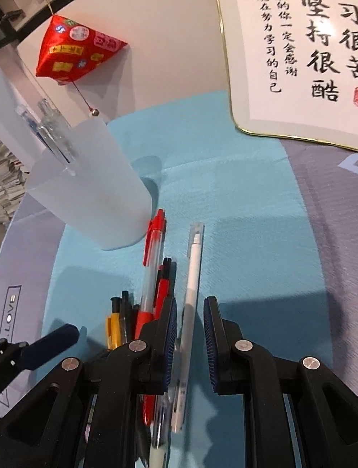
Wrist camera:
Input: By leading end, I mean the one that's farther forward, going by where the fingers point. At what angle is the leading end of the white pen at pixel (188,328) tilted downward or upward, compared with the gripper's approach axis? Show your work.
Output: Ends: upper (197,222); lower (177,432)
Axis, lower to upper (right, down, forward): (0.12, -0.86, 0.50)
Fingers: (0.05, -0.20, 0.98)
Result: up by 48 degrees
